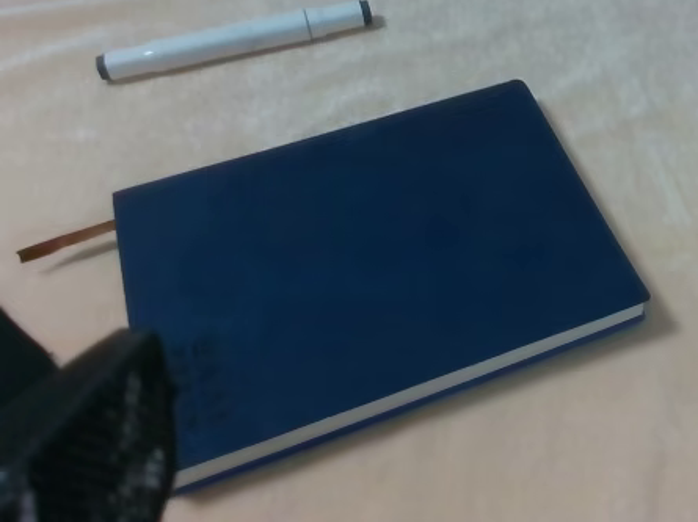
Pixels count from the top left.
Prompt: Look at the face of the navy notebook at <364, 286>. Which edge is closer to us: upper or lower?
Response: The lower edge

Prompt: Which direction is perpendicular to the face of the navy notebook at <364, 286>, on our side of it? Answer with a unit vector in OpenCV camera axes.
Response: x=-0.15, y=-0.58, z=-0.80

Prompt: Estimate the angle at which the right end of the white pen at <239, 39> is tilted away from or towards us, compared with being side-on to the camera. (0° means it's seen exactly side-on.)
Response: 3° towards us

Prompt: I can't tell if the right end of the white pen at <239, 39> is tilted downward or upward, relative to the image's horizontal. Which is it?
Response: Upward

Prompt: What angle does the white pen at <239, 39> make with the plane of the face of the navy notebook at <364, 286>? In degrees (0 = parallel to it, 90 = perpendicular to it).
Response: 0°

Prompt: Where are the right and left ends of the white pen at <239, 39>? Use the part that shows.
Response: <371, 11> and <97, 69>

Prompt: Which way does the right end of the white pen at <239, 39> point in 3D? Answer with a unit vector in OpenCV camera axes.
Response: x=0.97, y=-0.25, z=0.00

